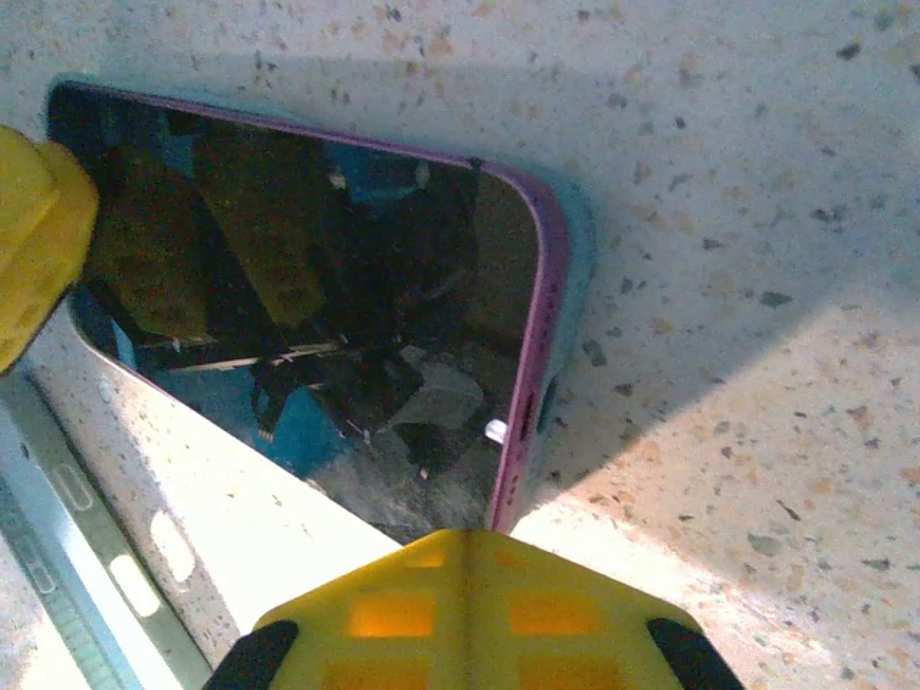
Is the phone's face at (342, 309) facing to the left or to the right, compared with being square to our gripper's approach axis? to the left
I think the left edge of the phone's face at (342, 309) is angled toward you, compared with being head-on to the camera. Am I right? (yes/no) no
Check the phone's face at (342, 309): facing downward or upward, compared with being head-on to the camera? downward
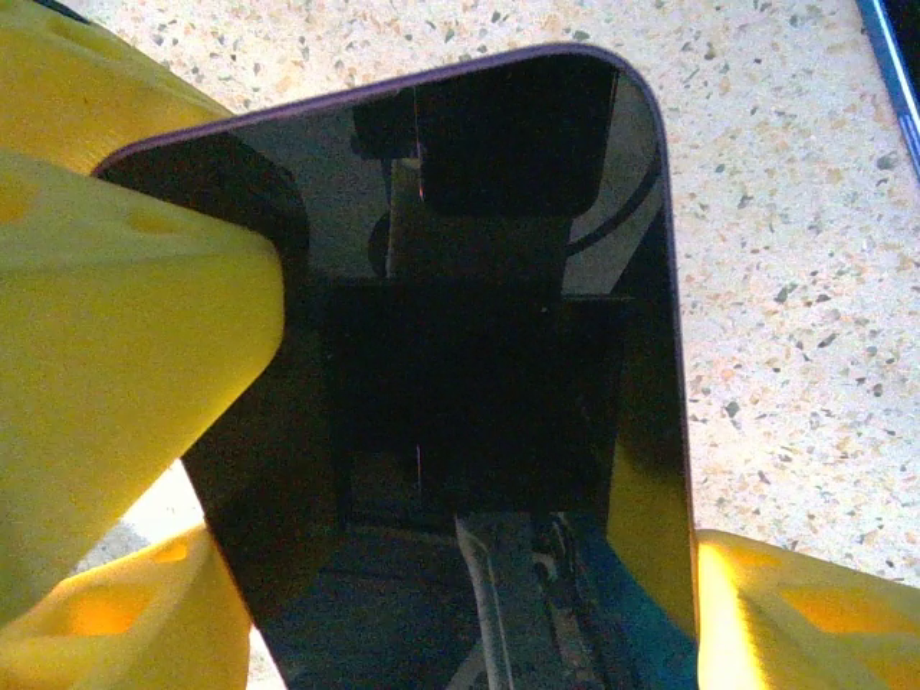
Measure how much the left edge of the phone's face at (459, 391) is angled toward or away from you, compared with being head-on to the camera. 0 deg
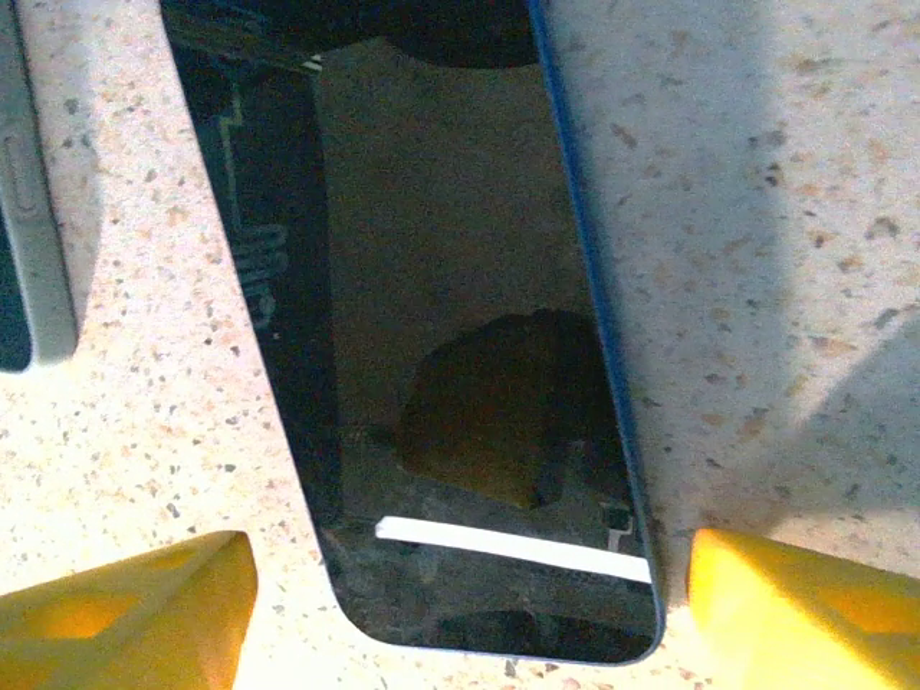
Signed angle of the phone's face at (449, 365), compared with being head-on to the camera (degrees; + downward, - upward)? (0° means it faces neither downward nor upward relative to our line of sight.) 16
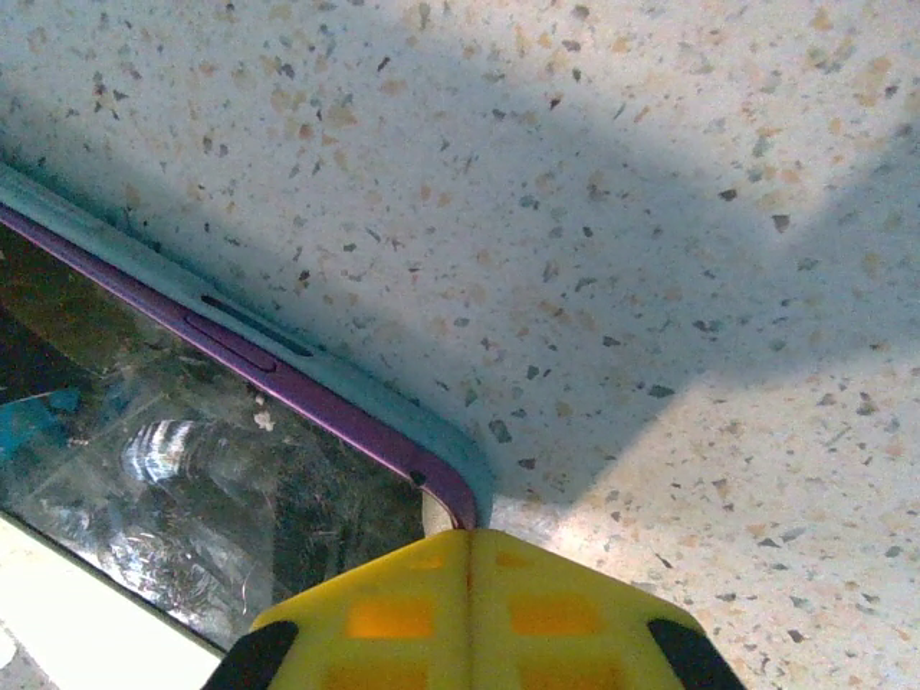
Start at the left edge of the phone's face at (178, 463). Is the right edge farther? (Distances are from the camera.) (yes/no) no
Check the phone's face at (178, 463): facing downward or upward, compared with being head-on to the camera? downward
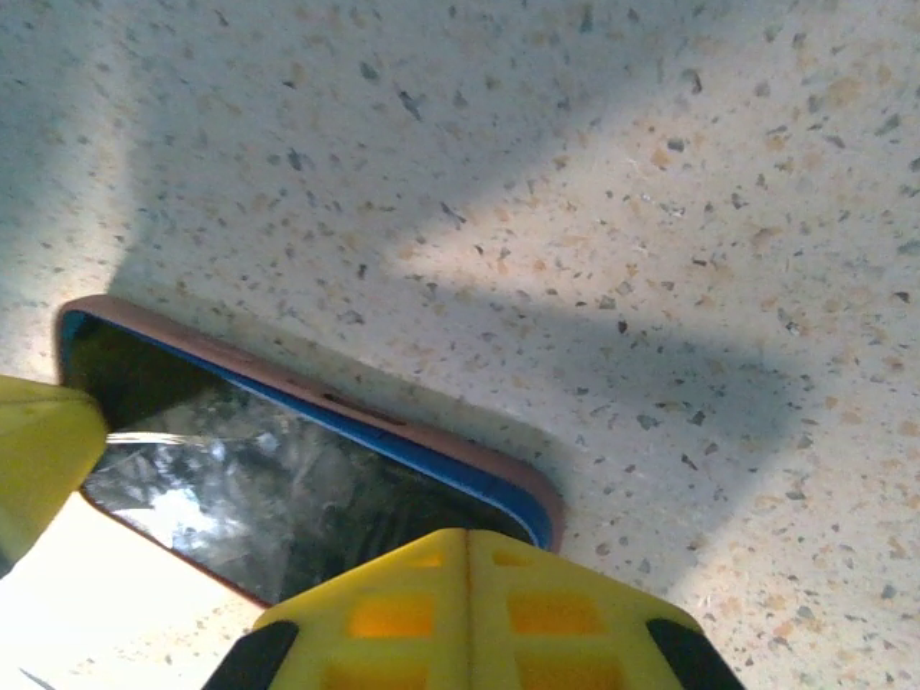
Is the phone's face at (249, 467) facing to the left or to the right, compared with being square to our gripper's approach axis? to the left
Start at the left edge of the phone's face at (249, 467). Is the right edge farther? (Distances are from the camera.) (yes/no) no
